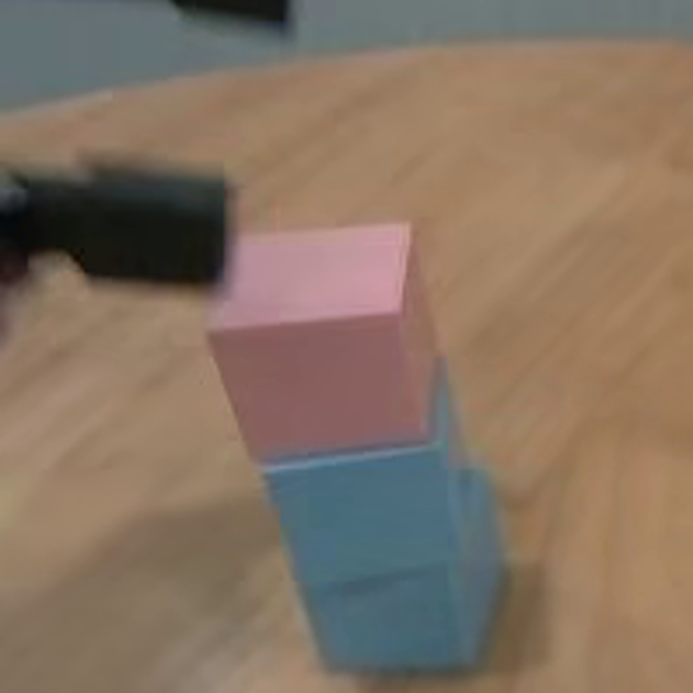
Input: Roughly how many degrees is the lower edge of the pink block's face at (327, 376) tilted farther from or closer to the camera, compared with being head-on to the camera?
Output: farther from the camera by 37 degrees
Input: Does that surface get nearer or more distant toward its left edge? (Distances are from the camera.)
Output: more distant
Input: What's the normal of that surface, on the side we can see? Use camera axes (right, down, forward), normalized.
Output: (-0.14, 0.58, -0.81)
